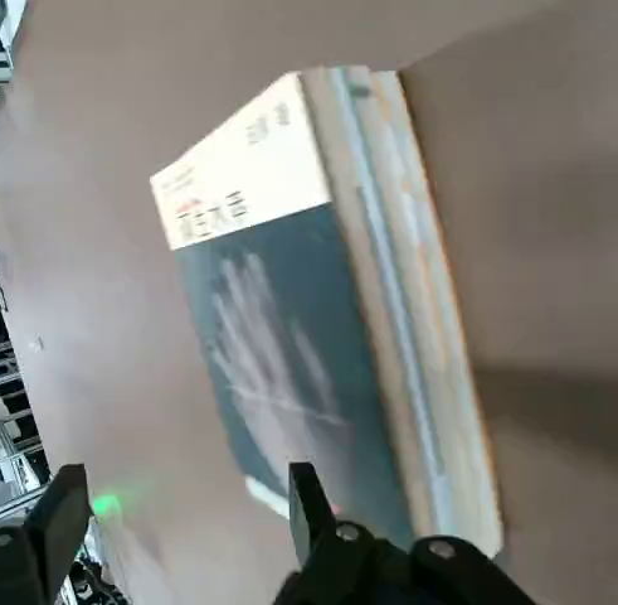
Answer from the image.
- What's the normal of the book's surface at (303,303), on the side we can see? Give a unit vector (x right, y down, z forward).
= (-0.77, 0.30, -0.56)
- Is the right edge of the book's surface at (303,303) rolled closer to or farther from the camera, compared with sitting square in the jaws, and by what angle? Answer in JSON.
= {"direction": "closer", "degrees": 60}
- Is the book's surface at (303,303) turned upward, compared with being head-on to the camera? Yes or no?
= no
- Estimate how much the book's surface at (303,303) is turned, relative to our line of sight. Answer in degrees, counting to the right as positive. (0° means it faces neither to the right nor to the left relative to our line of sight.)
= -54
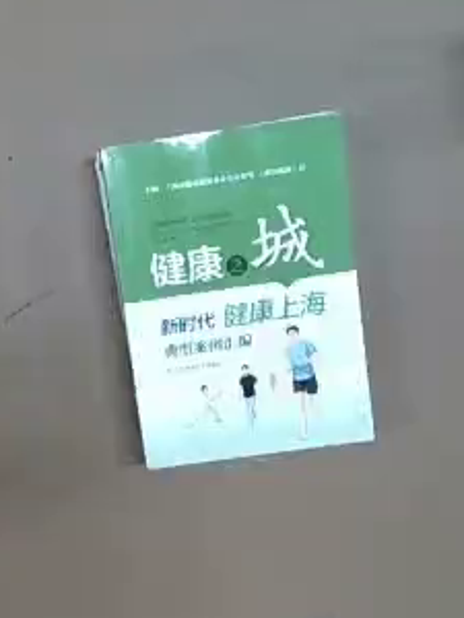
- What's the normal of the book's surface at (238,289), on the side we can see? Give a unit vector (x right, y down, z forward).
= (0.15, 0.11, -0.98)
